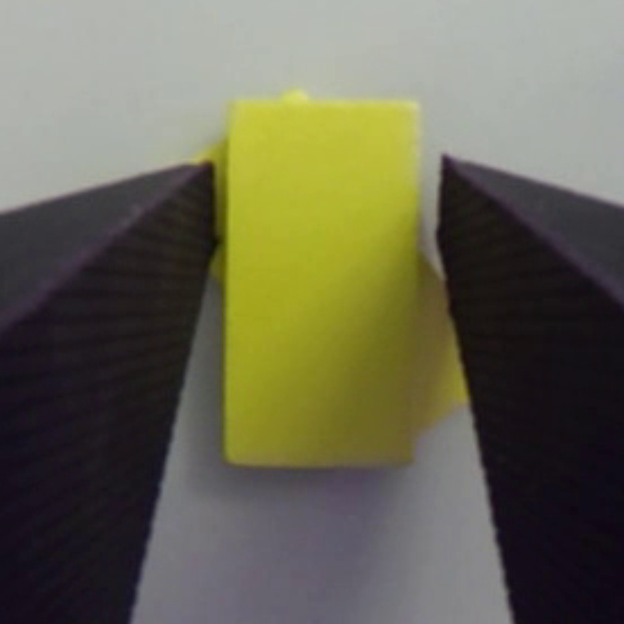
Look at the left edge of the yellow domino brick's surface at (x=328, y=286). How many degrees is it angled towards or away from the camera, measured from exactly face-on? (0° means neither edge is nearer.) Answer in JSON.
{"direction": "towards", "degrees": 2}
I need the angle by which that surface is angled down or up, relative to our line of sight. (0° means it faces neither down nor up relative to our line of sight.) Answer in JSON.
{"direction": "down", "degrees": 13}
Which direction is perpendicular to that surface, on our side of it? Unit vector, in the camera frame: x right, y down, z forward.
[0.02, 0.25, -0.97]
